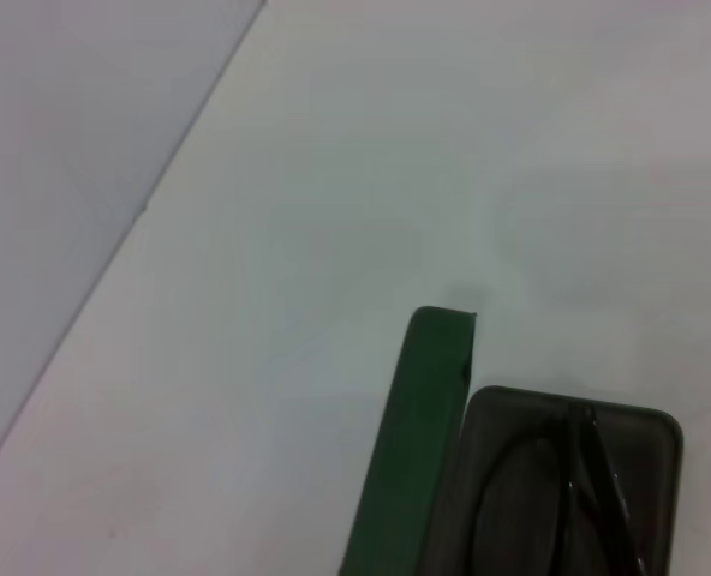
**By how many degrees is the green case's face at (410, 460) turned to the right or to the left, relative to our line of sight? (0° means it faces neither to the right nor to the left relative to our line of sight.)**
6° left

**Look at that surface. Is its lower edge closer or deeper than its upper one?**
Closer

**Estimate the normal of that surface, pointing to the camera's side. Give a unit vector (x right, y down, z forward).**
[-0.16, -0.46, -0.87]

